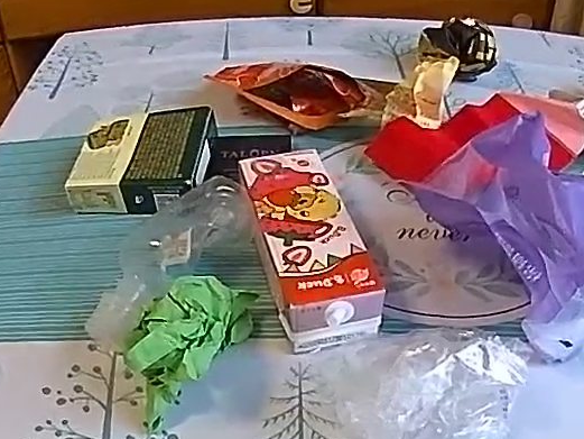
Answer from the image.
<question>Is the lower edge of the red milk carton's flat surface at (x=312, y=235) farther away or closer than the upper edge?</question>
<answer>Closer</answer>
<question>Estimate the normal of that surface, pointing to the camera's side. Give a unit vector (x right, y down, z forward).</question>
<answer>x=0.00, y=-0.77, z=-0.64</answer>
